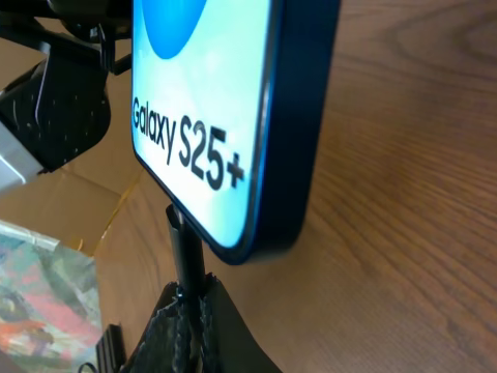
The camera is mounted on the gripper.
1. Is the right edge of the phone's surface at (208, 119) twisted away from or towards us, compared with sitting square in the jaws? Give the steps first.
Normal (right, down, forward): x=-0.83, y=0.06, z=-0.56
Line between the fingertips: x=0.98, y=0.01, z=0.18
Result: towards us
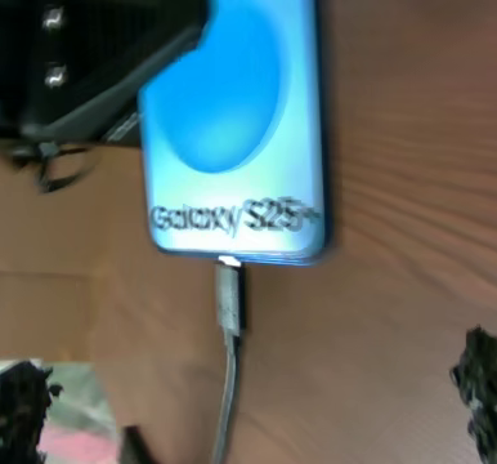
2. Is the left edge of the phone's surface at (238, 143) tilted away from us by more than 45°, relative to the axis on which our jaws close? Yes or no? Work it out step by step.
Normal (right, down, forward): x=-0.57, y=0.07, z=-0.82
Line between the fingertips: x=1.00, y=0.01, z=0.02
Result: no
